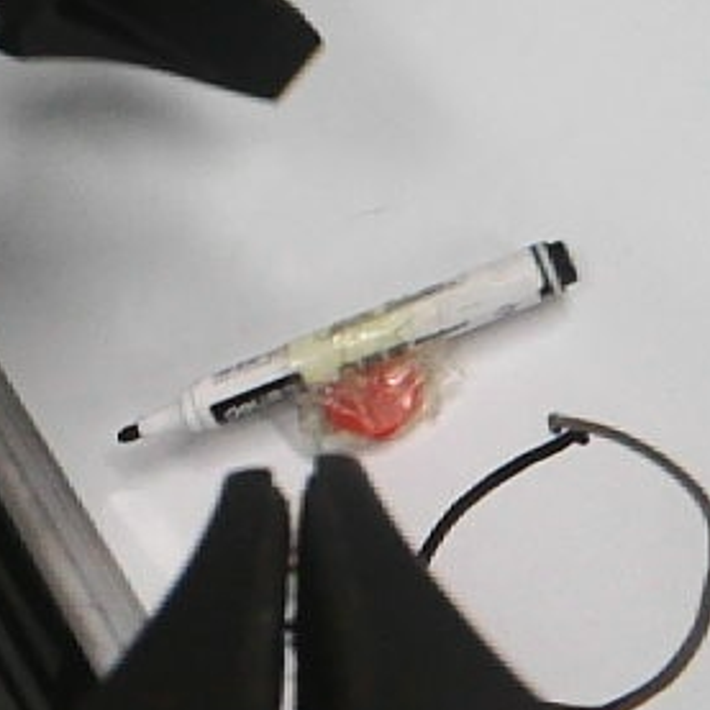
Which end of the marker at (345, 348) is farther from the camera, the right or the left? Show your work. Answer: Ends: right (570, 259); left (119, 439)
Axis, left to right (right, down, forward): [0.92, -0.37, -0.14]
Result: left
